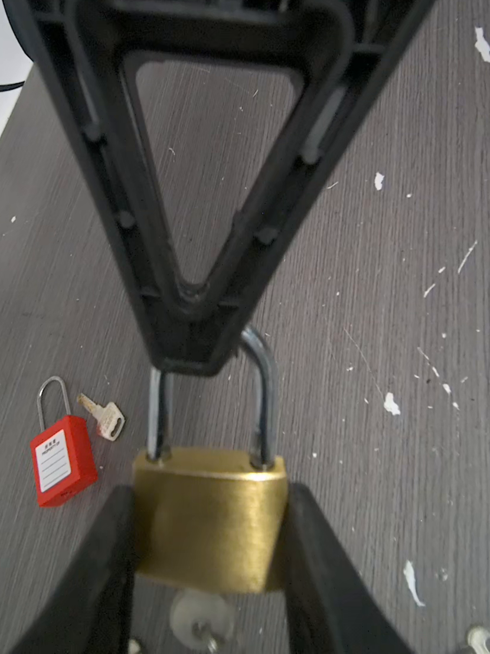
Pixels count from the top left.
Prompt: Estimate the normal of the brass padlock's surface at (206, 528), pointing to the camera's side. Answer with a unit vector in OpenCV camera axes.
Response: x=0.01, y=0.16, z=-0.99

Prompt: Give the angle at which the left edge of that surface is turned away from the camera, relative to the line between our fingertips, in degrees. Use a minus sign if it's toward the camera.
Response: 6

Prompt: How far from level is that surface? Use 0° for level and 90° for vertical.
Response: 35 degrees

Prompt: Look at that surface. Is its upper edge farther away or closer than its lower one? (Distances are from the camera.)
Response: closer

